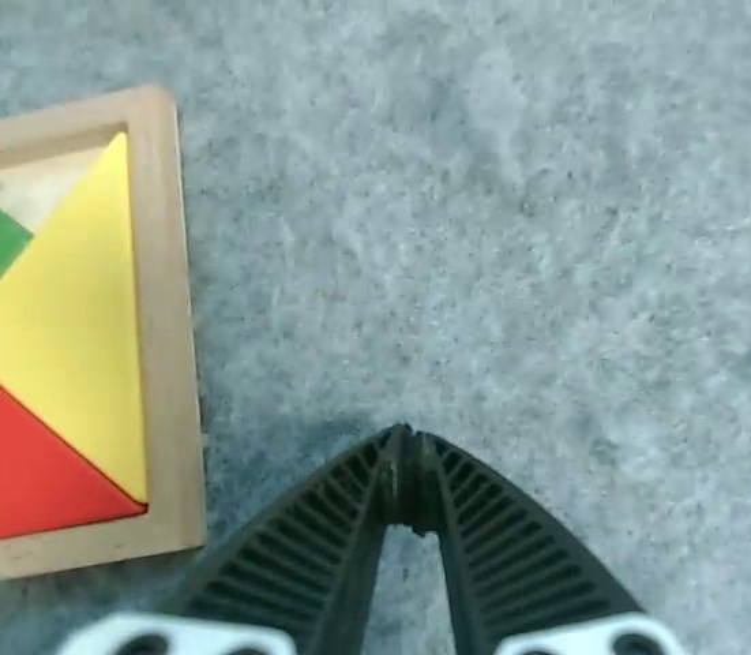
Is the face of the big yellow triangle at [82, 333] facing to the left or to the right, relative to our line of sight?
Left.
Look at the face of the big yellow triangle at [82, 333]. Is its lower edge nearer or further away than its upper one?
Nearer.
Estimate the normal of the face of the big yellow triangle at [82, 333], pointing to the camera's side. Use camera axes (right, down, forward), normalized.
(-0.19, -0.23, -0.95)
